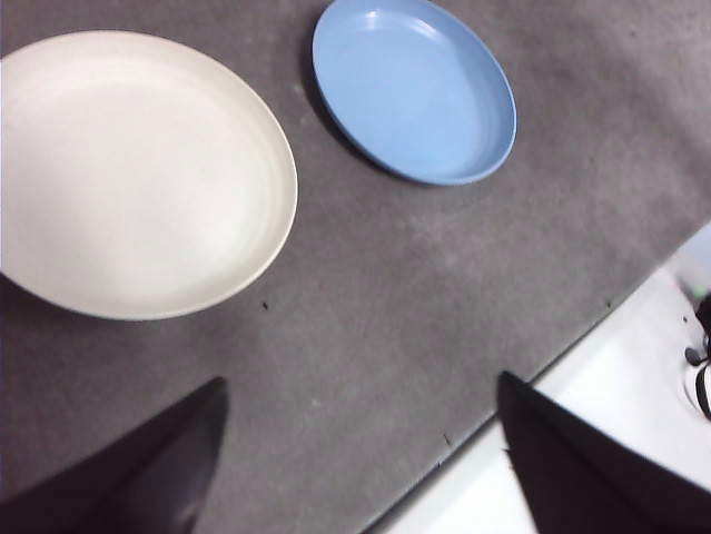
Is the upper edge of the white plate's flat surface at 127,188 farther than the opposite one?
Yes
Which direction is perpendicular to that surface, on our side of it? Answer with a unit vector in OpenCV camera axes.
[0.35, -0.35, -0.87]
